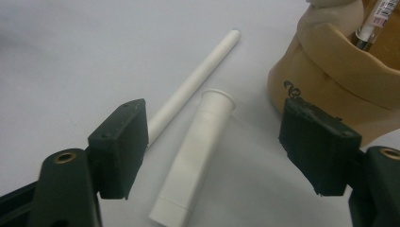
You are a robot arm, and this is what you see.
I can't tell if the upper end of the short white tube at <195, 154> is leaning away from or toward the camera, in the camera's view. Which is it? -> away
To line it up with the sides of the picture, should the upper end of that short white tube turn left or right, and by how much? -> turn it left by 23 deg
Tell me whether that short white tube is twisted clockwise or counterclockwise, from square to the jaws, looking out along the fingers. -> clockwise
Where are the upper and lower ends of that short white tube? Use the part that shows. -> <222, 91> and <165, 225>
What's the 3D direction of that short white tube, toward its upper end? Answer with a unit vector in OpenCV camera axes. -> [0.38, -0.84, 0.38]
